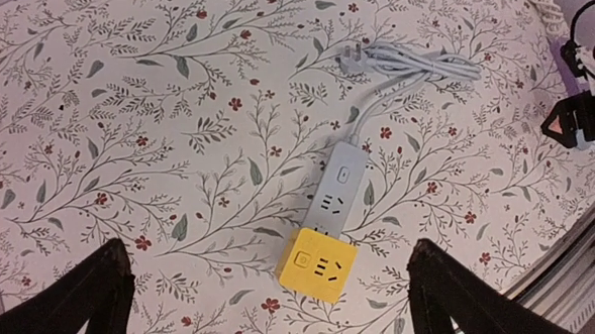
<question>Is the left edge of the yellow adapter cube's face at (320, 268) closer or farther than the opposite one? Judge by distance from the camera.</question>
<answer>Closer</answer>
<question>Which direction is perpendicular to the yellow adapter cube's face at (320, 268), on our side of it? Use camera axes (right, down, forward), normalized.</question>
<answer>x=0.14, y=-0.21, z=-0.97</answer>
